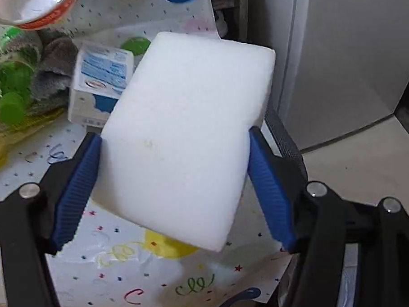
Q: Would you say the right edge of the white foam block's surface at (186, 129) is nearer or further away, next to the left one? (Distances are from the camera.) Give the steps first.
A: Normal (right, down, forward): x=-0.08, y=-0.31, z=-0.95
Result: Nearer
